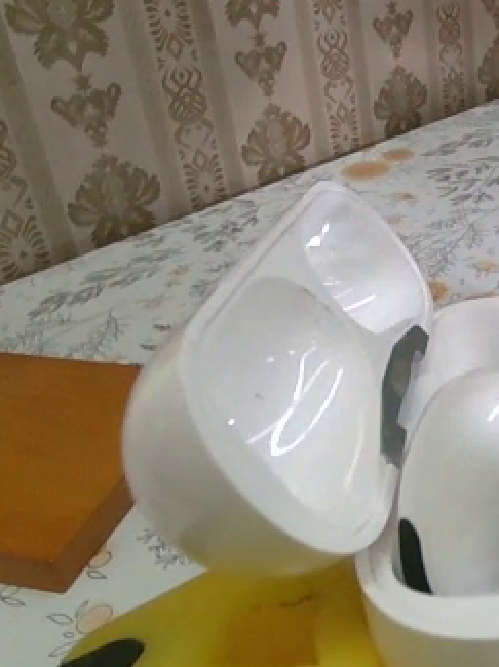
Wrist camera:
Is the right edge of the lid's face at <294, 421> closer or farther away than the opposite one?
Farther away
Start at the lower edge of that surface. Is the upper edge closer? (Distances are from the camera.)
No
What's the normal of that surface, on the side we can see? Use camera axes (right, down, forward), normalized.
(0.56, -0.47, -0.69)
